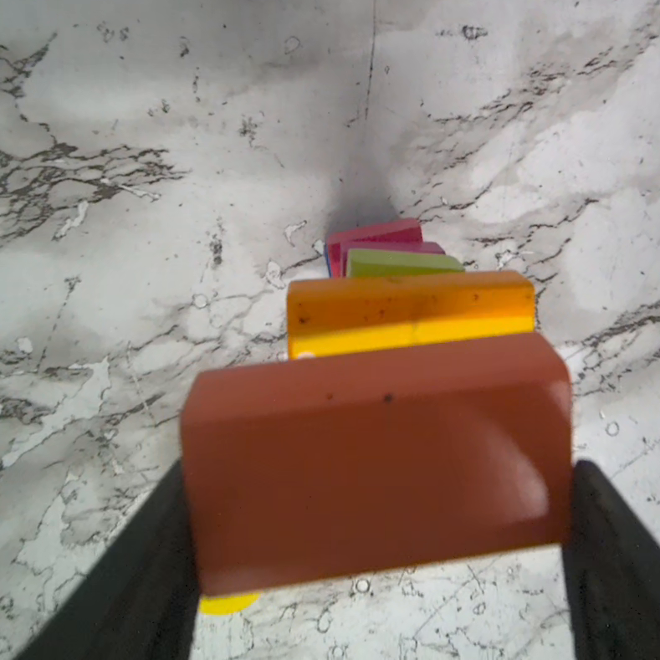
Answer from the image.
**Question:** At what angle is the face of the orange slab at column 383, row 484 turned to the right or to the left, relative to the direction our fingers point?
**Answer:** 4° right

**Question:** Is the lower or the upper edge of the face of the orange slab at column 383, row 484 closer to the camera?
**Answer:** Upper

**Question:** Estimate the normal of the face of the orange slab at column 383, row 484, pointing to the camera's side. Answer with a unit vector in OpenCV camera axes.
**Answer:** (0.00, 0.40, -0.92)

